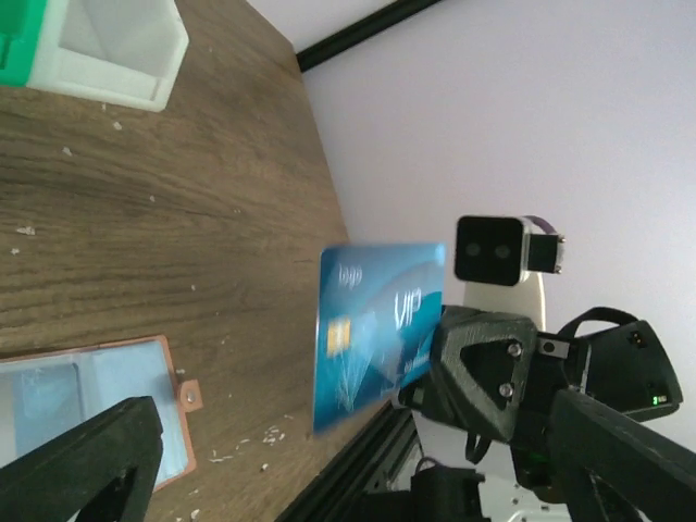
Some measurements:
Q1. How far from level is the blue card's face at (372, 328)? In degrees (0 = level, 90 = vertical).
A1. 26 degrees

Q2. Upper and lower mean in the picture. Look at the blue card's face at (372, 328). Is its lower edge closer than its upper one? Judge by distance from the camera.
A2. no

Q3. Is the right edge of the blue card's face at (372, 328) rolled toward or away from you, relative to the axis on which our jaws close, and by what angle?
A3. away by 55 degrees

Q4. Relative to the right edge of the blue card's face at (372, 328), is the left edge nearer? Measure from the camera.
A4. yes

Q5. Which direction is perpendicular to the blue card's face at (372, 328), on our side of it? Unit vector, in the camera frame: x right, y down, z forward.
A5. [0.81, 0.09, -0.58]

